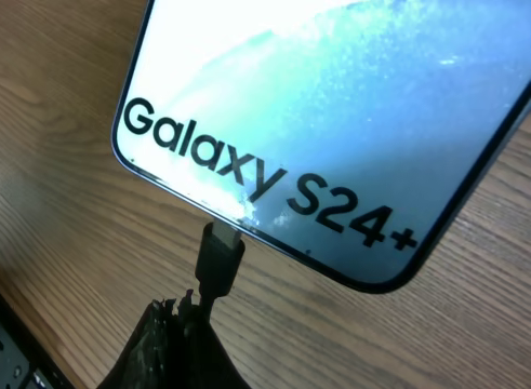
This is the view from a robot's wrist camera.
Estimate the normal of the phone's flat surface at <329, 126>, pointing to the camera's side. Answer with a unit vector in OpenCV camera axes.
[-0.19, 0.12, -0.97]
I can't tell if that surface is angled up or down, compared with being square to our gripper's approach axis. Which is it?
up
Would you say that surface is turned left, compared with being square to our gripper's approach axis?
yes
